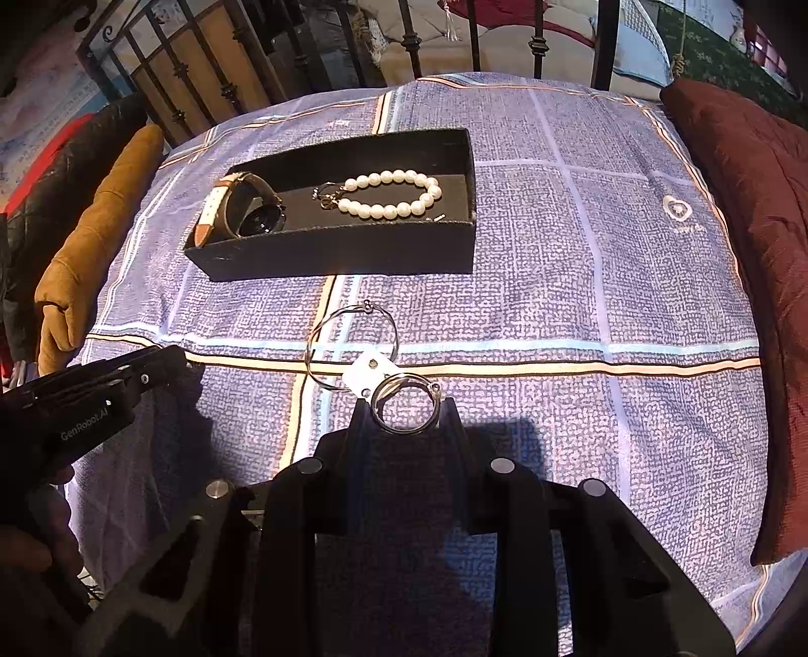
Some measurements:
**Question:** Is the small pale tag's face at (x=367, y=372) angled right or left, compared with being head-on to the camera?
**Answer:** left

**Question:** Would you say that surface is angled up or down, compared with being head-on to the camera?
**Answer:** up

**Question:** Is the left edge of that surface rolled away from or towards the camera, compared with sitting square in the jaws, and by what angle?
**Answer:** 9° away from the camera

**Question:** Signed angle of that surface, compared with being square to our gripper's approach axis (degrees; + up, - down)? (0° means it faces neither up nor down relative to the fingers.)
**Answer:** 40

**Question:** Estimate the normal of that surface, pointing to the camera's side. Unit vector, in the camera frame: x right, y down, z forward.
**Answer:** x=-0.15, y=-0.42, z=-0.90

